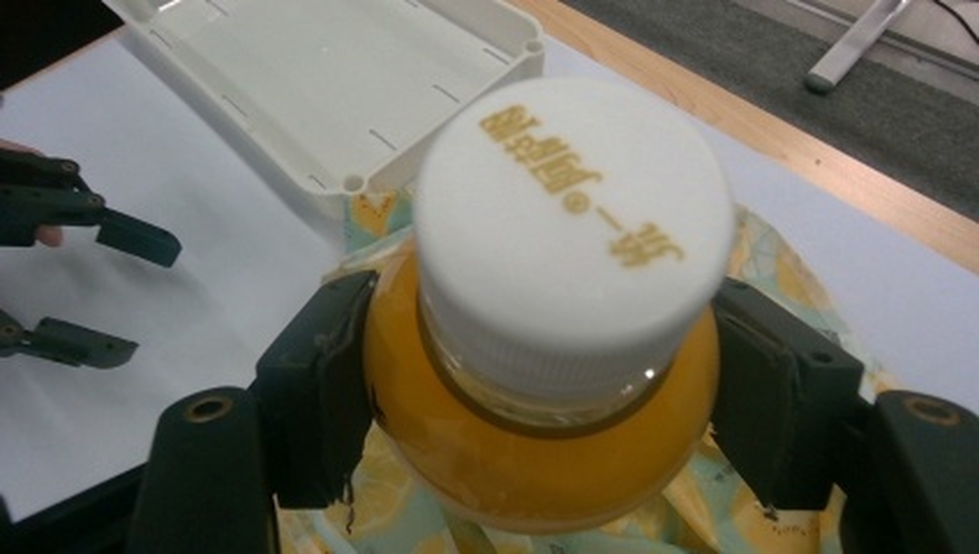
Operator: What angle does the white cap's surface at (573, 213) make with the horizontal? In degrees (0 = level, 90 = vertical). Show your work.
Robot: Normal (right, down, forward): x=-0.02, y=-0.46, z=-0.89
Up: x=-0.03, y=-0.44, z=-0.90
Result: 1 deg
